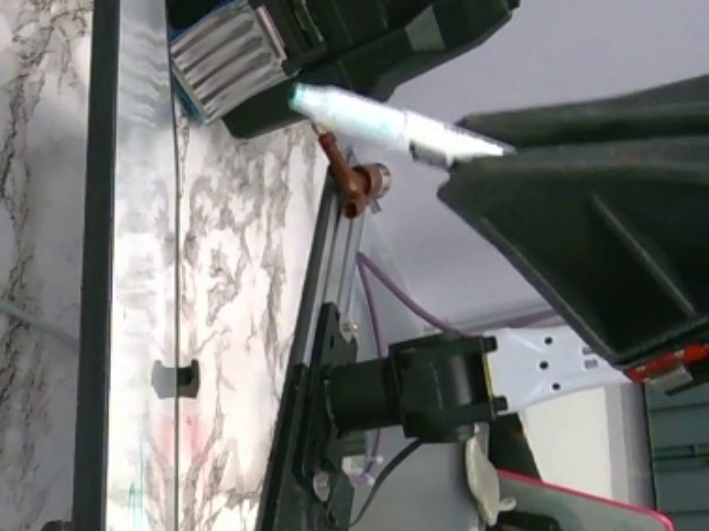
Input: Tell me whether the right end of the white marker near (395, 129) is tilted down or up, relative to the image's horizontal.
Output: down
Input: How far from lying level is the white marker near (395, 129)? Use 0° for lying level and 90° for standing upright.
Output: 39 degrees
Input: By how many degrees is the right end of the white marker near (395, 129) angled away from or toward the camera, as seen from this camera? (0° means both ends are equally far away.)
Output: 23 degrees away from the camera
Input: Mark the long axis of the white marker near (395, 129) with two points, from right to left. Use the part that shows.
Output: (506, 163) and (290, 98)
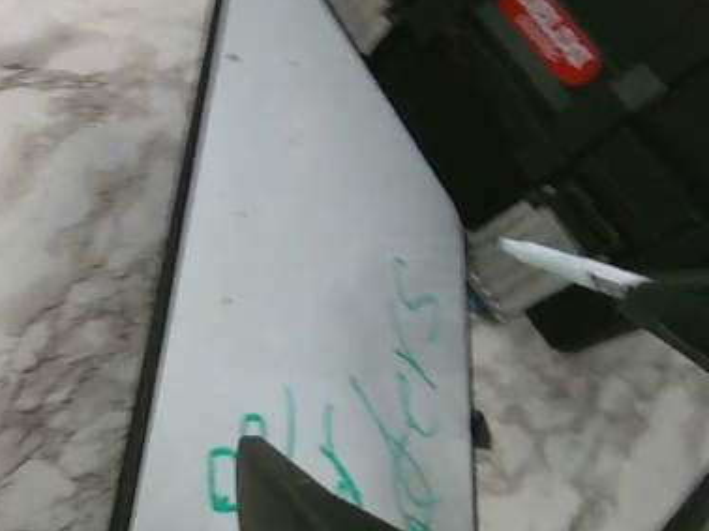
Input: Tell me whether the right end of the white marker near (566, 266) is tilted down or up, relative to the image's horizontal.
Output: down
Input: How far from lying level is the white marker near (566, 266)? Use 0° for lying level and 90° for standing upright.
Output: 30 degrees
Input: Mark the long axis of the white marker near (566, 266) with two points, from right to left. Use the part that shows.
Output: (641, 291) and (497, 242)
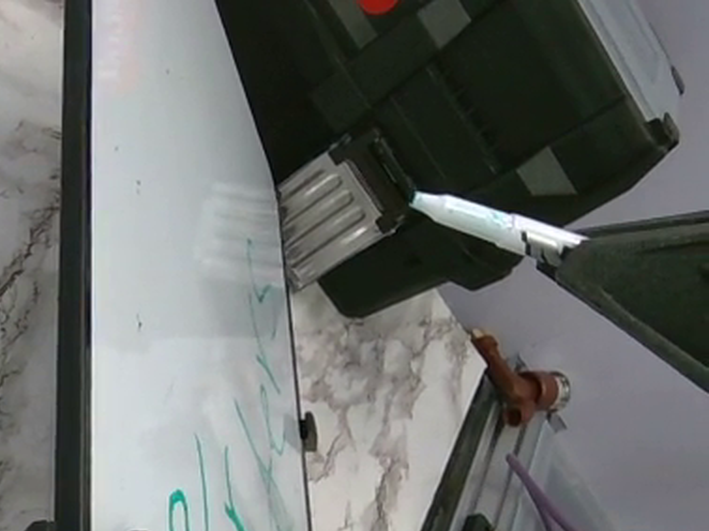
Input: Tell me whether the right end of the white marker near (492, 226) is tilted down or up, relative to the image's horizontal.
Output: down
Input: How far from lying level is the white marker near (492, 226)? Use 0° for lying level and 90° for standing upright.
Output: 30 degrees
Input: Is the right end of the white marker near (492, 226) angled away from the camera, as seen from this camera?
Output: yes
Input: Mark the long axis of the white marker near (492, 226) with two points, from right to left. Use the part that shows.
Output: (577, 255) and (412, 198)
